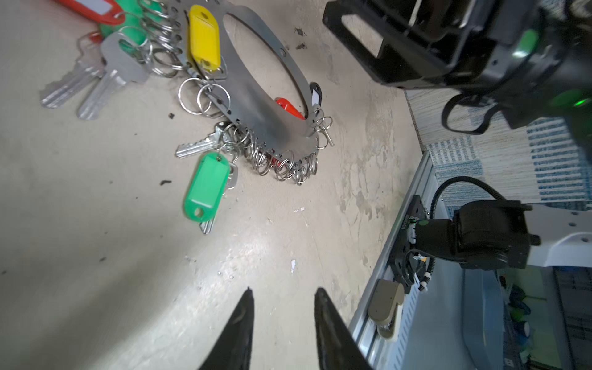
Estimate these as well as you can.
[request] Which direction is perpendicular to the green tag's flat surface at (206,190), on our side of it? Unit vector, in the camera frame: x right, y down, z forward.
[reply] (0.64, -0.13, -0.76)
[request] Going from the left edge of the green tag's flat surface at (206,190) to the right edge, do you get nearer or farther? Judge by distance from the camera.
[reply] Farther
